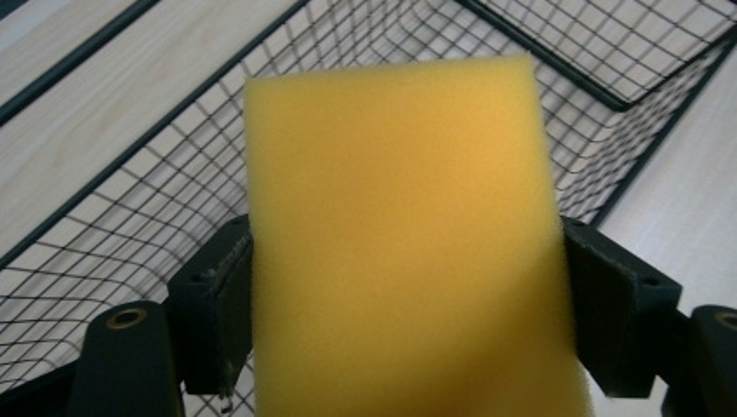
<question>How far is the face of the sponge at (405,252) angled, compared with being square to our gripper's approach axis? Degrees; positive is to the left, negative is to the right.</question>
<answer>0</answer>
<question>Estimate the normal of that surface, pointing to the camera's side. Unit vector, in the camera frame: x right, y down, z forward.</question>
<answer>(-0.01, -0.14, -0.99)</answer>
